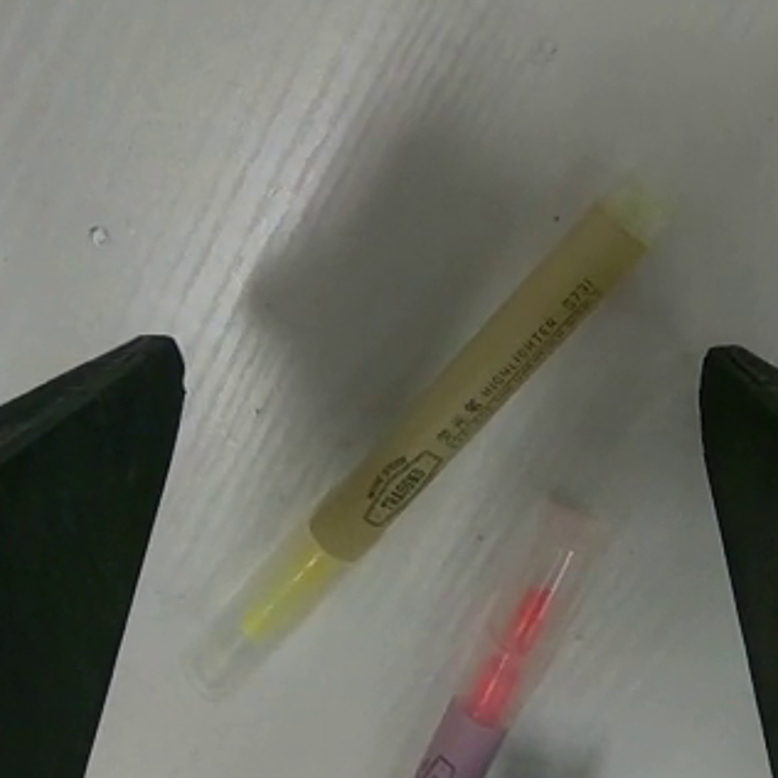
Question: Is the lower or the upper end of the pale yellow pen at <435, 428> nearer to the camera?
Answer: the upper end

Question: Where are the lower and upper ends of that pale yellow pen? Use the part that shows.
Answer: <197, 680> and <650, 198>

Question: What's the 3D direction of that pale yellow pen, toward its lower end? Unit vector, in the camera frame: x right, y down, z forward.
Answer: (-0.62, 0.68, 0.39)

